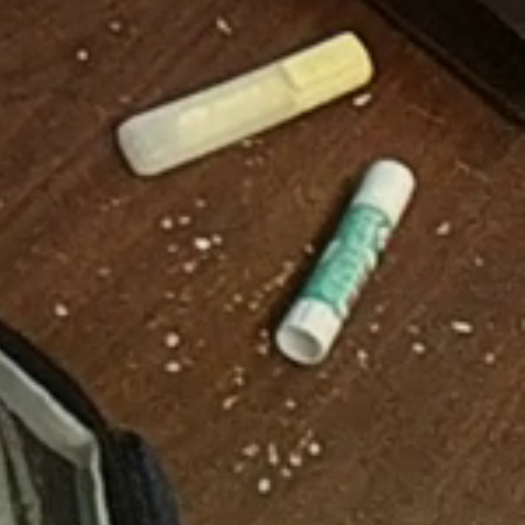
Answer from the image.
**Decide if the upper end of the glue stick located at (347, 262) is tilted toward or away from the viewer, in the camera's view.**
away

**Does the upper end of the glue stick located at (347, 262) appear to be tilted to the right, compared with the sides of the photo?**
yep

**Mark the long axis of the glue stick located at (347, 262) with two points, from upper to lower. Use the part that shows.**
(398, 161) and (291, 360)

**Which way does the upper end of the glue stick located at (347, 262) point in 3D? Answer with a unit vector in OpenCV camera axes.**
[0.42, -0.68, 0.60]

